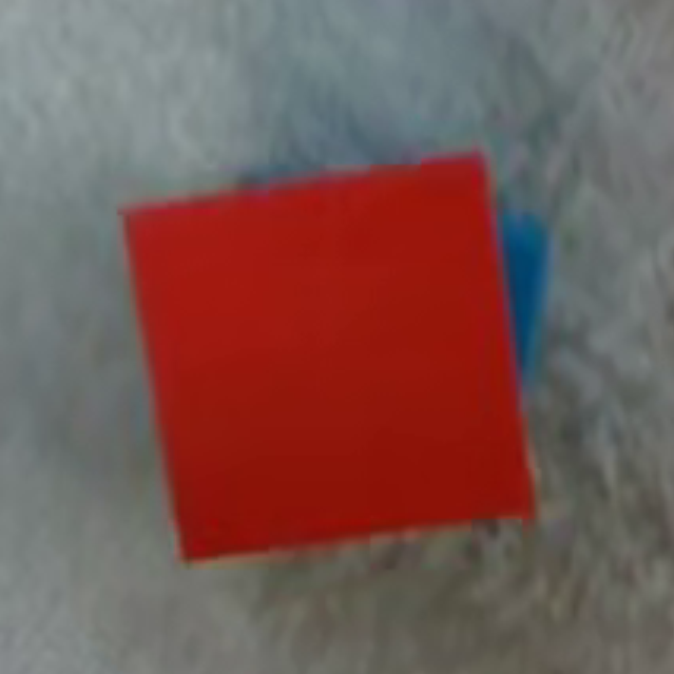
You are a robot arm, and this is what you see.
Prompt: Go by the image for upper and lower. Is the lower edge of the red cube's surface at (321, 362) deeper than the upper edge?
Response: yep

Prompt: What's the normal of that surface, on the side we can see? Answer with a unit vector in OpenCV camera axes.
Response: (0.01, 0.18, -0.98)

